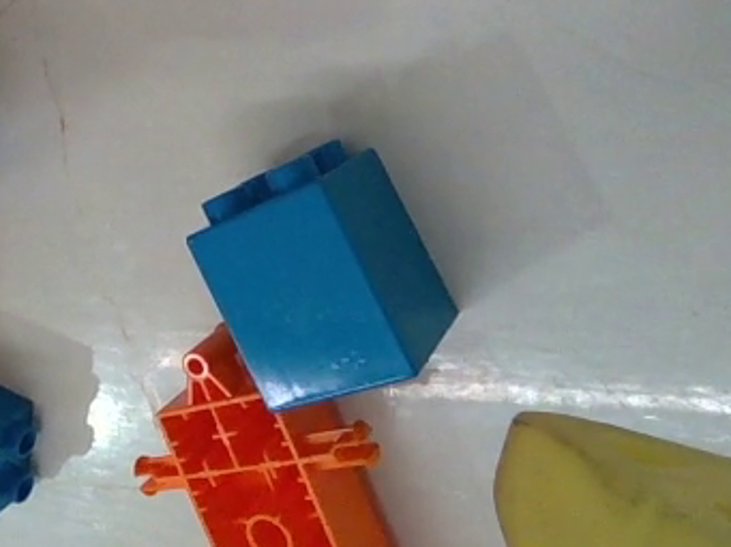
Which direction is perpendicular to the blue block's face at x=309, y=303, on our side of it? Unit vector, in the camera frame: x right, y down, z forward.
[-0.31, 0.31, -0.90]
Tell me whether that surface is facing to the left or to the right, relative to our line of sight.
To the left.
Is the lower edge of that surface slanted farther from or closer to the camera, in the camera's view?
Farther from the camera.
